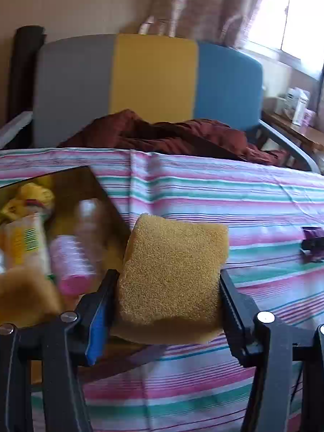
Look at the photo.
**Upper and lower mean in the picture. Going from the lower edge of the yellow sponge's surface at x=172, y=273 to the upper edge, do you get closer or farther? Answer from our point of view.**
farther

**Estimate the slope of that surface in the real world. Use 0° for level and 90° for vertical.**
9°

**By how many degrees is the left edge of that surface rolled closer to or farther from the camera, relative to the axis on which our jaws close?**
closer by 2°

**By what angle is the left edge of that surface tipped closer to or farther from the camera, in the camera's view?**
closer by 5°

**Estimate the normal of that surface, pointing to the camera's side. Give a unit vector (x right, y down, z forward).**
(0.04, -0.67, -0.74)

